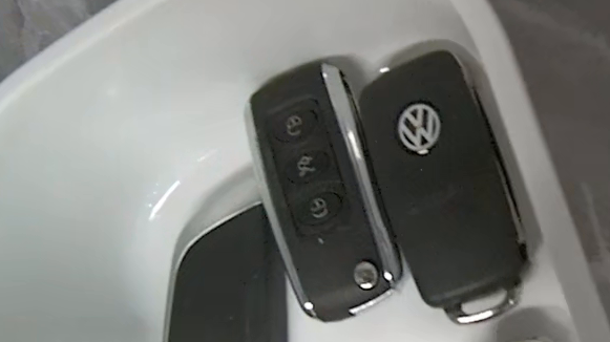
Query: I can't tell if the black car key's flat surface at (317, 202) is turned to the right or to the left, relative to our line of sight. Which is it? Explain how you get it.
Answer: Normal (right, down, forward): x=-0.31, y=-0.12, z=-0.94
Result: to the left
